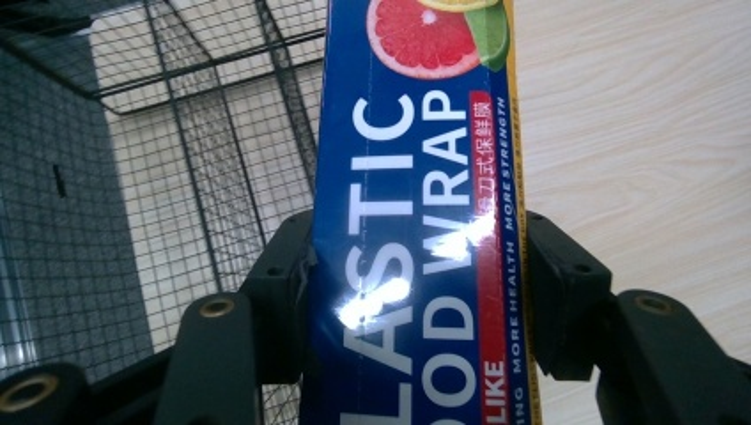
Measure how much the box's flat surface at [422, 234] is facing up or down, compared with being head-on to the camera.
up by 11 degrees

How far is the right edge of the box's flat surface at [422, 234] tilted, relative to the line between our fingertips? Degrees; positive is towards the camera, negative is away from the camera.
6

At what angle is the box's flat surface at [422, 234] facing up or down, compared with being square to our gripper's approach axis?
up by 32 degrees

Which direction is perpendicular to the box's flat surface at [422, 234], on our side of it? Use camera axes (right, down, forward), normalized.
(-0.10, -0.24, -0.96)

